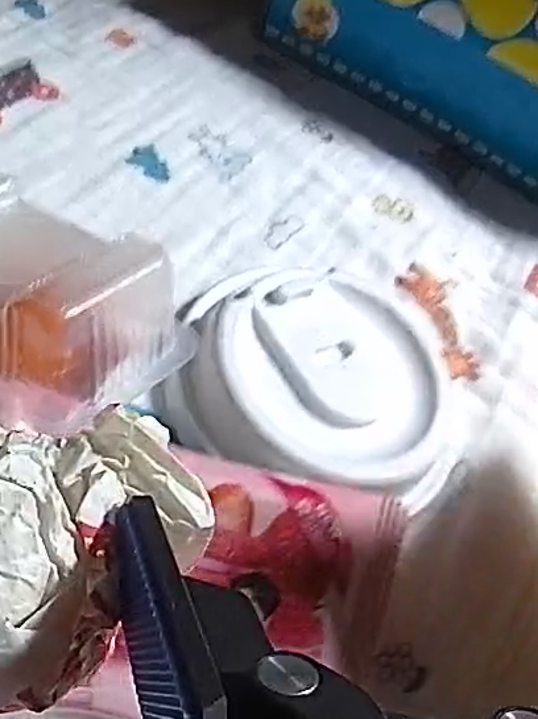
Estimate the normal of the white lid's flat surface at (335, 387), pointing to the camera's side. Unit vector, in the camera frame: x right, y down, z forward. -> x=0.37, y=-0.56, z=-0.74
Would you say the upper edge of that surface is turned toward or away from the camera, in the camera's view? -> away
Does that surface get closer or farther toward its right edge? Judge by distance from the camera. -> farther
